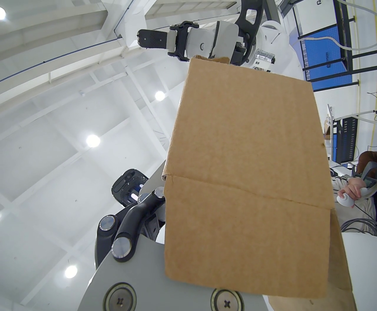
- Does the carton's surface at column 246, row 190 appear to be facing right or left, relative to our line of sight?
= Right
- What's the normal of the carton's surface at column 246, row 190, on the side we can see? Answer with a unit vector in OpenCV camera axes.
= x=0.07, y=-0.29, z=-0.95
